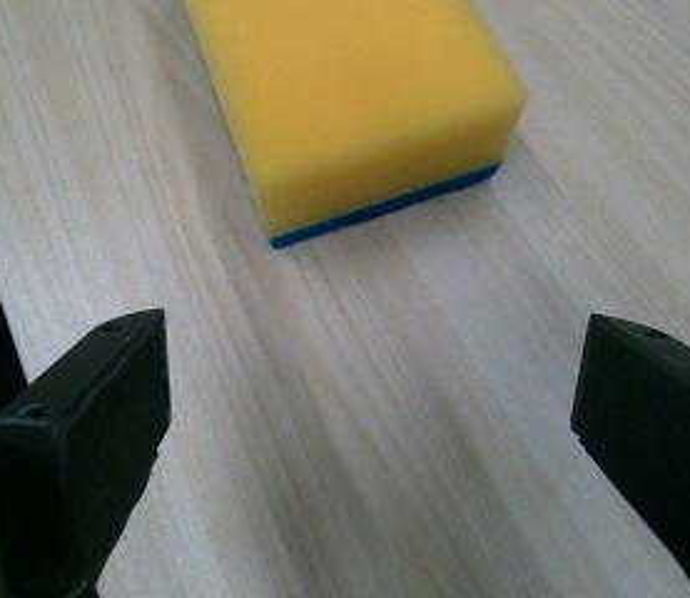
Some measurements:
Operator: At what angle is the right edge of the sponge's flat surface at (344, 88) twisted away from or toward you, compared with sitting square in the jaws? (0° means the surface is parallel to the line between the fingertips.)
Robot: 2° toward me
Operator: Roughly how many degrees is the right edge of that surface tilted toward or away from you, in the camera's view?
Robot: 1° away from me
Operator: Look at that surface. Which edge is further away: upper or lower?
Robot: the upper edge
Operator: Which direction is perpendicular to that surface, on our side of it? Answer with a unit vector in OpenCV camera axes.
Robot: x=0.01, y=-0.29, z=-0.96
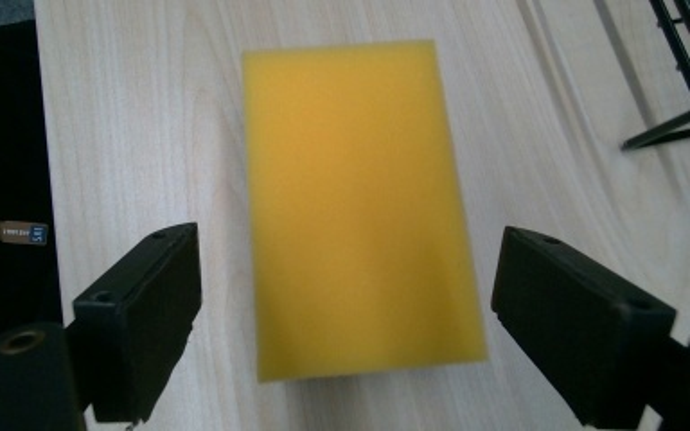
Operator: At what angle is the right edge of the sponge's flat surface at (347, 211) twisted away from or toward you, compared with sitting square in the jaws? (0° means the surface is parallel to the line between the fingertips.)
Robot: 0°
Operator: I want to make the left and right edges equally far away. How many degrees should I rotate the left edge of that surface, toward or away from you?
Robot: turn it 6° away from me
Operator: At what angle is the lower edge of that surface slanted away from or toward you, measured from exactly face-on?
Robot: 12° toward me
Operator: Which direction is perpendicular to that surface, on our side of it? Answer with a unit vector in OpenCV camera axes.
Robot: x=0.10, y=-0.19, z=-0.98
